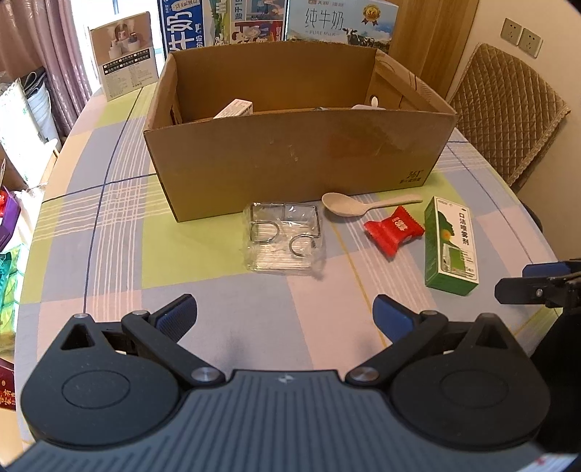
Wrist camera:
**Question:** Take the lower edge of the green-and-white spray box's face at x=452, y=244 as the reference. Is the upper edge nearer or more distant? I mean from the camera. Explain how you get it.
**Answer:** Normal (right, down, forward): (0.05, -0.58, -0.81)
Result: More distant

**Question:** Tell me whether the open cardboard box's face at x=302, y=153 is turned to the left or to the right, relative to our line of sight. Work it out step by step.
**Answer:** Normal (right, down, forward): (0.25, 0.83, -0.50)
Result: To the right

